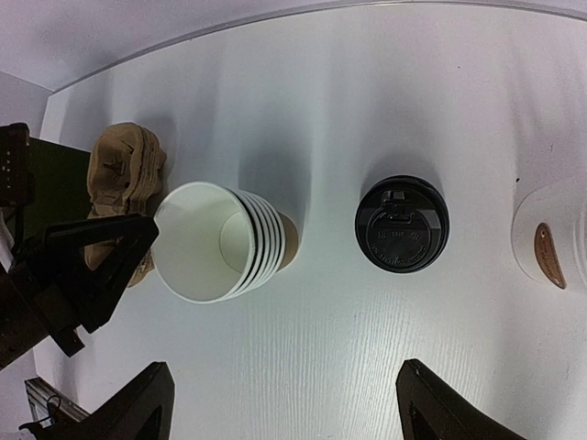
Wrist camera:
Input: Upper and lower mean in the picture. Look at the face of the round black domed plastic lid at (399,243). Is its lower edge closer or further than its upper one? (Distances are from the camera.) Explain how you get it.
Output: Normal (right, down, forward): (-0.45, 0.19, -0.87)
Result: Further
